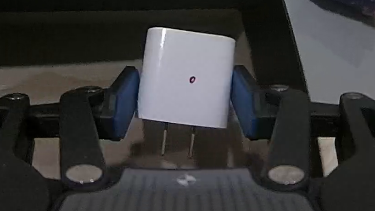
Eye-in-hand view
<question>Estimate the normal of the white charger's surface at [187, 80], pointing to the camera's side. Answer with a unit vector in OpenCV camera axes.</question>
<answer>x=0.09, y=0.00, z=-1.00</answer>
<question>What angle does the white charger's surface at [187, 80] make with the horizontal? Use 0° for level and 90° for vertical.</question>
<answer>19 degrees</answer>
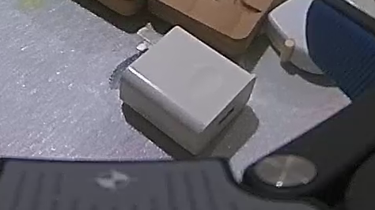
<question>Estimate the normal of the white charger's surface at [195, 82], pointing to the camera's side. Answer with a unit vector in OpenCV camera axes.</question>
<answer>x=0.09, y=-0.52, z=-0.85</answer>
